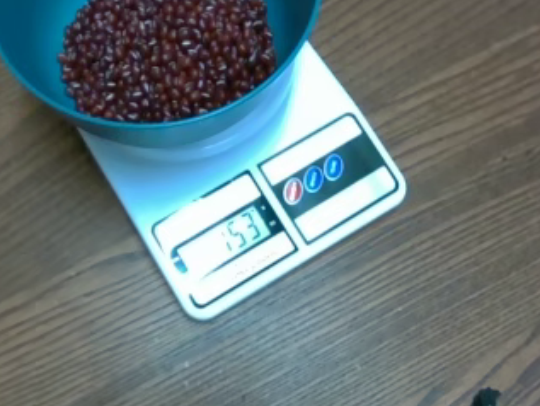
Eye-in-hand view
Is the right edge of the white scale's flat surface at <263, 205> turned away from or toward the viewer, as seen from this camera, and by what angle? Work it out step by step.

Normal (right, down, forward): [0.14, -0.23, -0.96]
Result: Away by 8 degrees.

